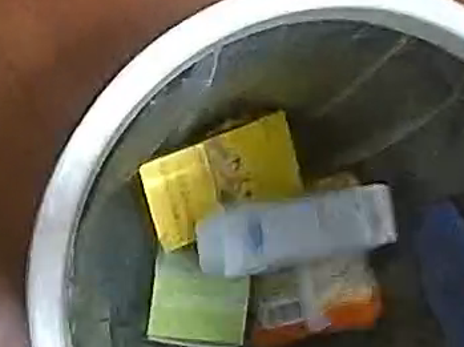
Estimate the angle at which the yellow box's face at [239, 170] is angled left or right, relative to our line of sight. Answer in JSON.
{"direction": "right", "degrees": 29}

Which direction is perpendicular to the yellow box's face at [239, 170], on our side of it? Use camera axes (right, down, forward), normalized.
x=0.48, y=0.03, z=-0.88

